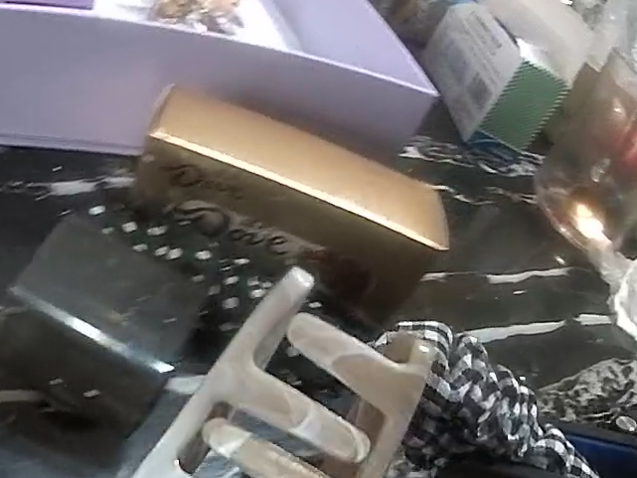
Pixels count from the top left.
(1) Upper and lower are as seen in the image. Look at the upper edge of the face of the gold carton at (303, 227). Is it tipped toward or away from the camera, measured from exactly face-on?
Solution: toward the camera
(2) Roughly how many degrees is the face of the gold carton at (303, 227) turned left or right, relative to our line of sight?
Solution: left by 3 degrees
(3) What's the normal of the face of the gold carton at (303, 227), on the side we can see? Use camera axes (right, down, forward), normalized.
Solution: [-0.03, 0.63, -0.78]
